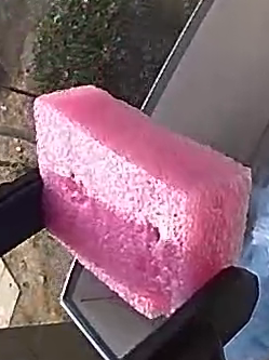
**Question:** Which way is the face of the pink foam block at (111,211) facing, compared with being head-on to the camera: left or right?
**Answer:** left

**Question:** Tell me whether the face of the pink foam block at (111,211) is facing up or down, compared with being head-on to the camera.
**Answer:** down

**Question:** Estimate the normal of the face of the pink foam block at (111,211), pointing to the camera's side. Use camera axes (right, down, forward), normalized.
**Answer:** x=-0.77, y=0.27, z=-0.58

